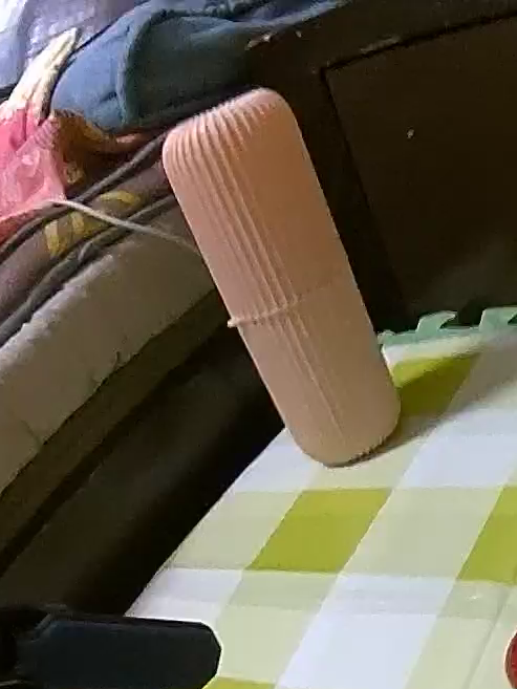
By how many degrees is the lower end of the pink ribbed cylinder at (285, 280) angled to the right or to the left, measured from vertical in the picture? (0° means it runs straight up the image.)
right by 22°

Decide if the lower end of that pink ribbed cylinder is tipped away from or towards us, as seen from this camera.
away

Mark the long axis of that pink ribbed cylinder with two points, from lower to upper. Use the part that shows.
(358, 456) and (219, 105)

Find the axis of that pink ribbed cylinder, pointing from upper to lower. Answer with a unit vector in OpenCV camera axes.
[0.41, 0.85, 0.34]

